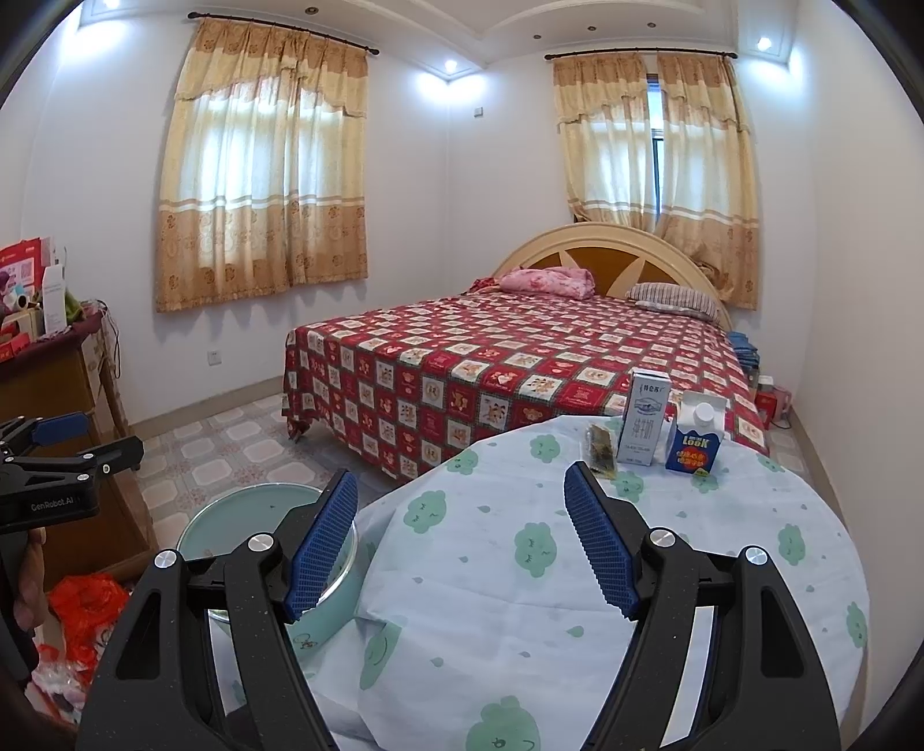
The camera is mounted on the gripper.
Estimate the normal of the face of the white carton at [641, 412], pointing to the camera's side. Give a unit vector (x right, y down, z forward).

(-0.36, 0.29, -0.88)

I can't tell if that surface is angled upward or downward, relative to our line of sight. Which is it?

down

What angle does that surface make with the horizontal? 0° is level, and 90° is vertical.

89°

